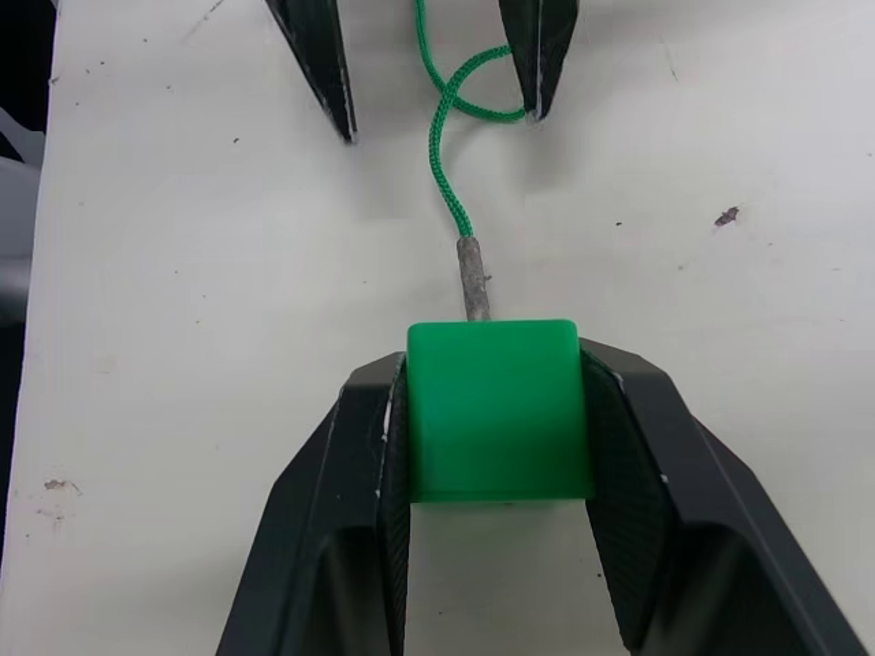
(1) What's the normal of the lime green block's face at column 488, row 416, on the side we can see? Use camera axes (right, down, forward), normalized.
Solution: [-0.07, -0.33, -0.94]
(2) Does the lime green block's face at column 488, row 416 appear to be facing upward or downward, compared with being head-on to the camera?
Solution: up
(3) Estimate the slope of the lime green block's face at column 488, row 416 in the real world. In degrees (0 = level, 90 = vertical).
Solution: 3 degrees
